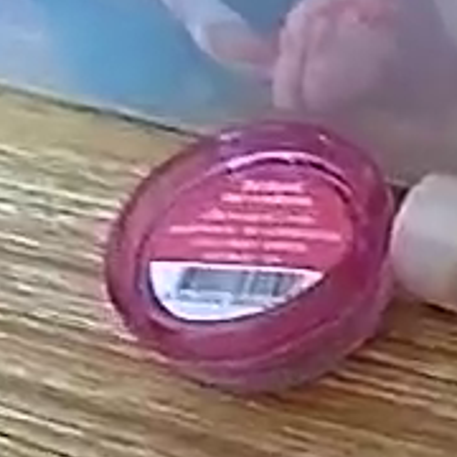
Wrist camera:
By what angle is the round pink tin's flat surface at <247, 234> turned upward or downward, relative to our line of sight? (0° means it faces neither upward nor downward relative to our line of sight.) up by 40 deg
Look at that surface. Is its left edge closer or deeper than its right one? deeper
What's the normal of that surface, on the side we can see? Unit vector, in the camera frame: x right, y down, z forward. [-0.37, -0.61, -0.70]
